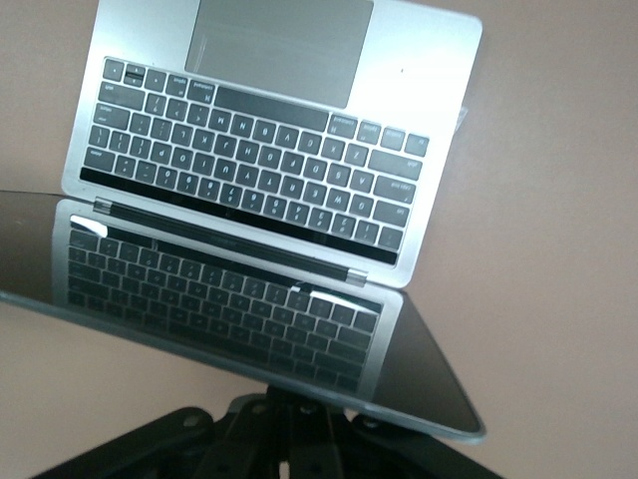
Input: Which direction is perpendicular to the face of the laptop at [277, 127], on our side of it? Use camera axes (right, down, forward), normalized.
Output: (-0.10, 0.06, -0.99)
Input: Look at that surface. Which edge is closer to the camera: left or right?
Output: Right.
